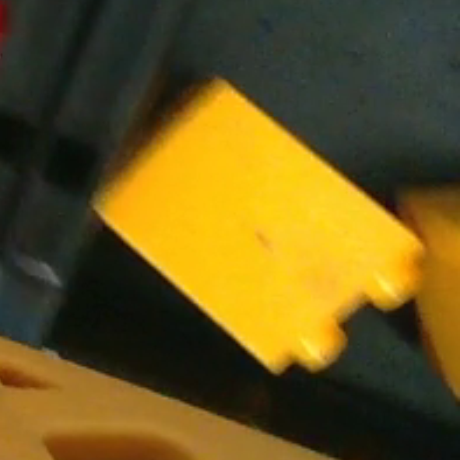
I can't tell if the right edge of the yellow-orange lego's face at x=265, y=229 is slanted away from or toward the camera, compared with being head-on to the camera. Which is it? away
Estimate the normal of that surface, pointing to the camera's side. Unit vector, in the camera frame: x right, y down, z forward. x=0.12, y=0.17, z=-0.98
